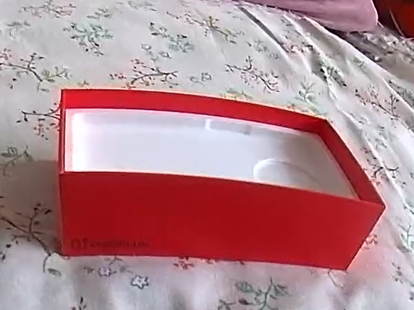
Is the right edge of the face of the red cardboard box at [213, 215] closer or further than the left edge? further
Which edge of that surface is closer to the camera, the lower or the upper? the upper edge
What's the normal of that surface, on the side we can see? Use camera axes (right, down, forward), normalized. [0.20, 0.55, -0.81]
